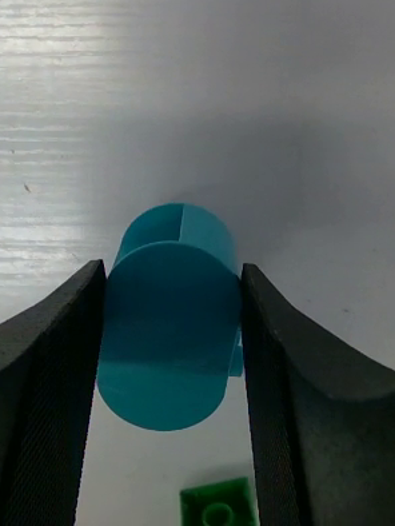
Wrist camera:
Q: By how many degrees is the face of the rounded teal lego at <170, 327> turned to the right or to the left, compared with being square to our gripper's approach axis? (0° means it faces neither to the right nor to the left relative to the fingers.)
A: right by 1°
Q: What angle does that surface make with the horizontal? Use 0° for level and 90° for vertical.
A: 7°
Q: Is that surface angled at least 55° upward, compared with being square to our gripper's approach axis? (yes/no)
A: no
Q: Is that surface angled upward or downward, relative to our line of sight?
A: down
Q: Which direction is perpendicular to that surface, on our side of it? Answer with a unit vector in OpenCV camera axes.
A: x=0.01, y=0.32, z=-0.95
